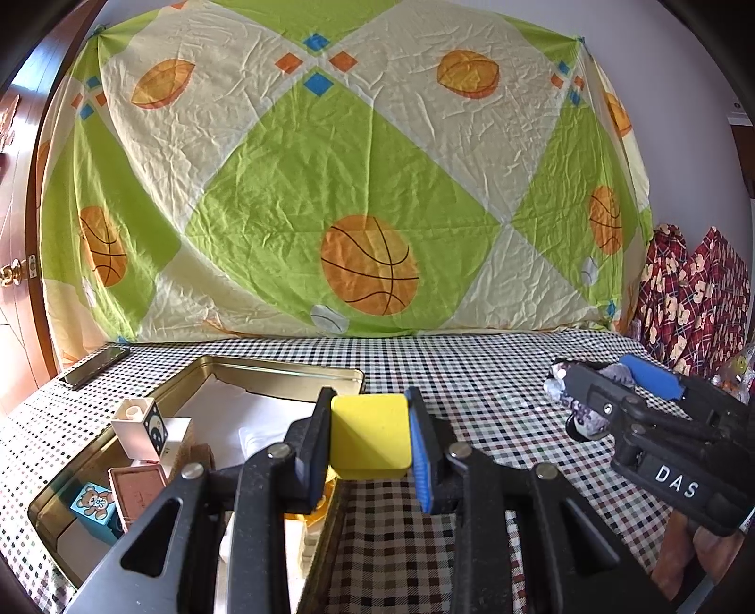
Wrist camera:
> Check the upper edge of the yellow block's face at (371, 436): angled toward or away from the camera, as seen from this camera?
Away.
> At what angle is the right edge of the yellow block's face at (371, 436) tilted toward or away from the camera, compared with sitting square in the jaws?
4 degrees toward.
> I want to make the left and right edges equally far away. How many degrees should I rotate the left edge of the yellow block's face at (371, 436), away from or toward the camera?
Turn it 3 degrees toward the camera.
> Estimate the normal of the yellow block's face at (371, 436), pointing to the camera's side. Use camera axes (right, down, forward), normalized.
x=-0.03, y=-0.59, z=-0.80
